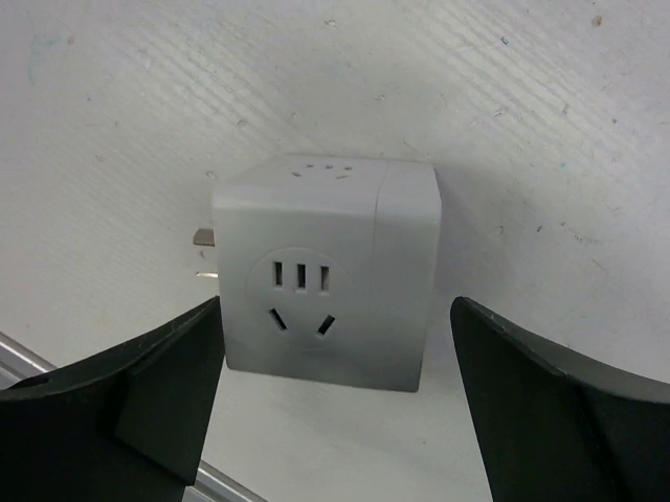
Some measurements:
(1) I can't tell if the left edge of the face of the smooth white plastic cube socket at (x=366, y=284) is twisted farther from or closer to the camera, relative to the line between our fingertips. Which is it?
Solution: Farther
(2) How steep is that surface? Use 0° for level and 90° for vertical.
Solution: 0°
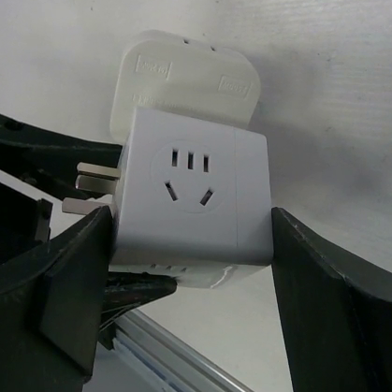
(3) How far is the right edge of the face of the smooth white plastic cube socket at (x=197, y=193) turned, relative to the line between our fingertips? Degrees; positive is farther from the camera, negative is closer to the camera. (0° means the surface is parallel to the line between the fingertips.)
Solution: 17
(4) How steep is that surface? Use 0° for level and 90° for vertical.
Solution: 76°
